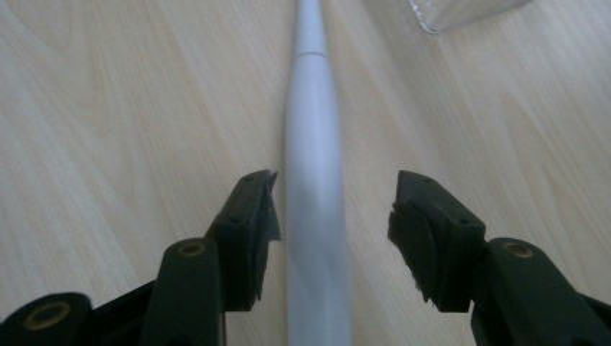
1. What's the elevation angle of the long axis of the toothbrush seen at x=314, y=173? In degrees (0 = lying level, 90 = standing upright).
5 degrees.
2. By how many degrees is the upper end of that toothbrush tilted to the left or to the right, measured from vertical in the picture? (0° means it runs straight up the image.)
Left by 2 degrees.
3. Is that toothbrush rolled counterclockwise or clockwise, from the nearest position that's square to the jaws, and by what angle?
CCW by 2 degrees.
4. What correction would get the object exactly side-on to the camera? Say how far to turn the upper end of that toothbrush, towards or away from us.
Turn it towards us by 15 degrees.
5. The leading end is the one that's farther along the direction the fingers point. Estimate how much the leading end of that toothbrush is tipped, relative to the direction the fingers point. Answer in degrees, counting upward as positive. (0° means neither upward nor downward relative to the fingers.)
61
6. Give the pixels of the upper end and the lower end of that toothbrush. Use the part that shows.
x=309, y=0 and x=319, y=345
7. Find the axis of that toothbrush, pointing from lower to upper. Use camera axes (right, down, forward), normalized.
[-0.02, -0.98, 0.20]
